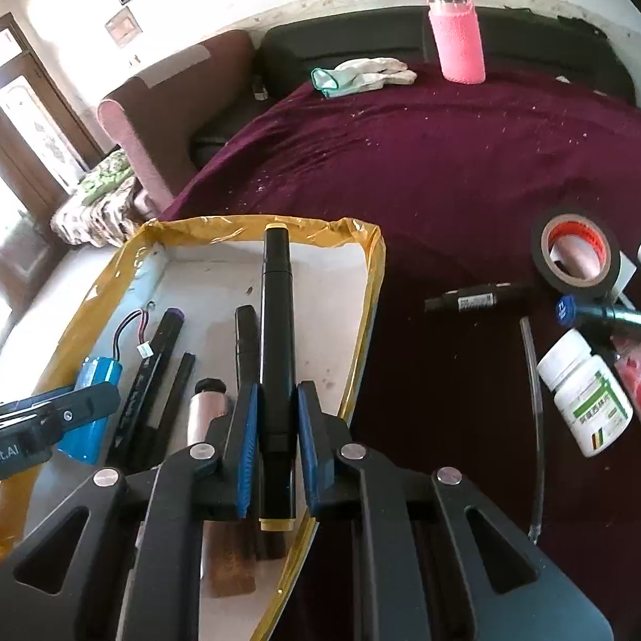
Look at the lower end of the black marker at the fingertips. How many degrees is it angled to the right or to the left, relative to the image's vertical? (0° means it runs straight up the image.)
0°
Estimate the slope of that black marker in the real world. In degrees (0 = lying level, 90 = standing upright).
1°
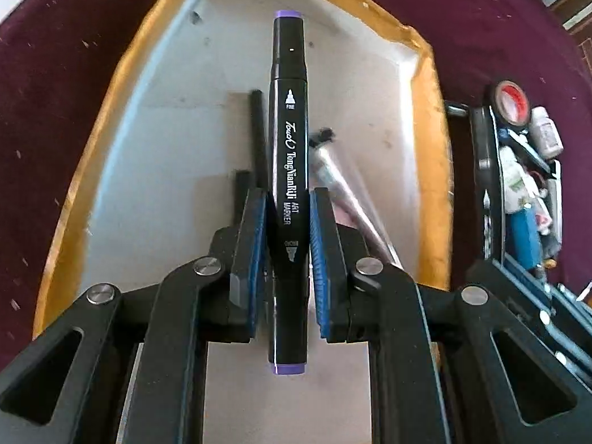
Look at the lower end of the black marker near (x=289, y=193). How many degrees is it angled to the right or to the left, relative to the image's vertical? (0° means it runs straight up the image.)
0°
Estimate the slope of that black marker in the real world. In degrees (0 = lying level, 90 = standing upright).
5°
